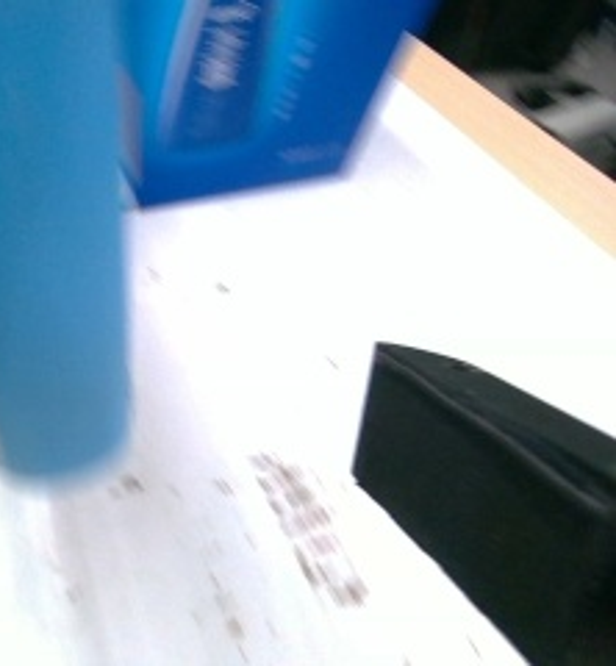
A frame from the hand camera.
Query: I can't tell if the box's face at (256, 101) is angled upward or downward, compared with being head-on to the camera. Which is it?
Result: downward
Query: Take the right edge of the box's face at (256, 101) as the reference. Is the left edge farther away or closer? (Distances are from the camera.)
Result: closer
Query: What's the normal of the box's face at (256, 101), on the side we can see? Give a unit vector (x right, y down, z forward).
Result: (0.43, 0.77, -0.47)
